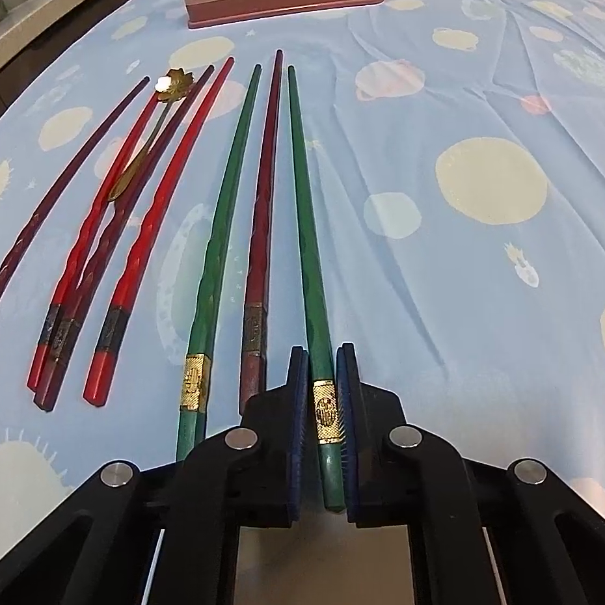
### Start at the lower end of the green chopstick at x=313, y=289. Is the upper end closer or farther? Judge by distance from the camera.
Farther.

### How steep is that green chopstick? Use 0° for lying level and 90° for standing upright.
2 degrees.

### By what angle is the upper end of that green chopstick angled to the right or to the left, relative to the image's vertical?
To the left by 6 degrees.

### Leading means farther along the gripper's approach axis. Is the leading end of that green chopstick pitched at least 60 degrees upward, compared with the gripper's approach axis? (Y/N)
N

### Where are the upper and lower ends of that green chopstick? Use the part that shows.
x=291, y=65 and x=337, y=511

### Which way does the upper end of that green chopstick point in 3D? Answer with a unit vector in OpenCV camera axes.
x=-0.07, y=-0.84, z=0.53

